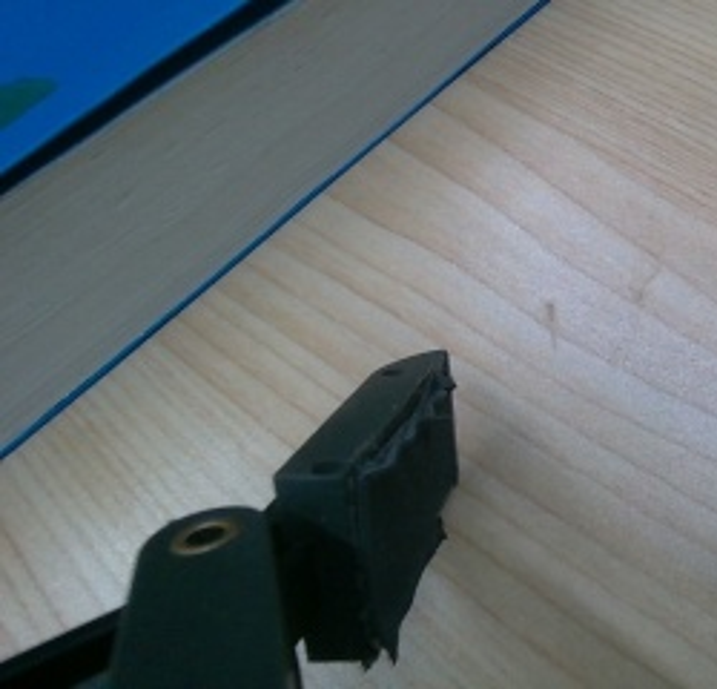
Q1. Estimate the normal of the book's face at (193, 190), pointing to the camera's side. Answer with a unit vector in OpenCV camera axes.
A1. x=0.66, y=0.51, z=-0.55

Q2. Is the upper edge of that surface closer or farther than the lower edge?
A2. closer

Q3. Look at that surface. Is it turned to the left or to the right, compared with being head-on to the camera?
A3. right

